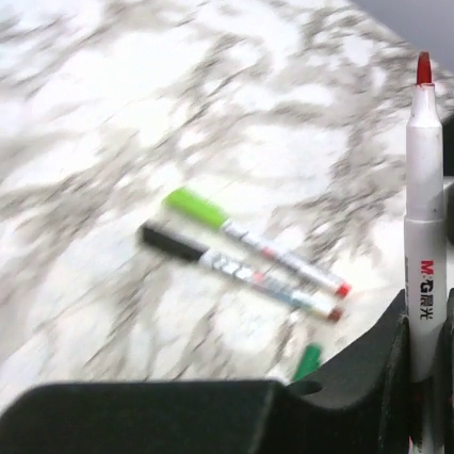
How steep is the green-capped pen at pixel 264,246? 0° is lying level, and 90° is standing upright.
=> 0°
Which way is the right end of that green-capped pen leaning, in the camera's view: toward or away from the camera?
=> toward
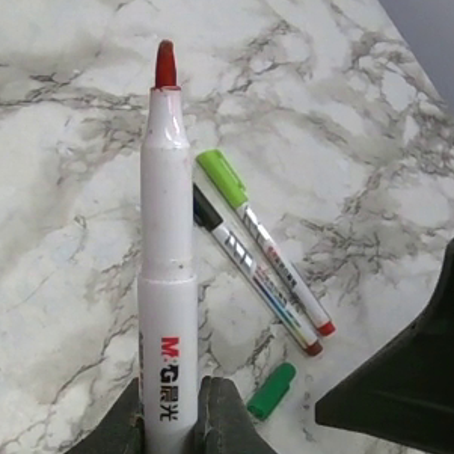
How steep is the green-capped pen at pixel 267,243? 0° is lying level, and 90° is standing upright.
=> 0°
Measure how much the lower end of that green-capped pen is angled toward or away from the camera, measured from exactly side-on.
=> 2° toward
